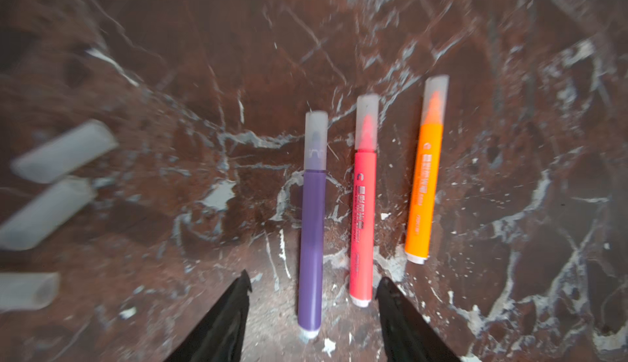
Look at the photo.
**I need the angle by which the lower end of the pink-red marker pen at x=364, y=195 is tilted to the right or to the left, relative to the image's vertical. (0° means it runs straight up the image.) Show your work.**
Ends: lower x=361, y=306; upper x=366, y=94
Result: To the left by 1 degree.

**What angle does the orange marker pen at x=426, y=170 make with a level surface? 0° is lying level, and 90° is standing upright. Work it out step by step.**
Ends: upper x=438, y=75; lower x=414, y=262
Axis, lower to upper (right, down, forward): [0.17, -0.98, 0.01]
Up: [0.26, 0.04, -0.97]
Result: 1 degree.

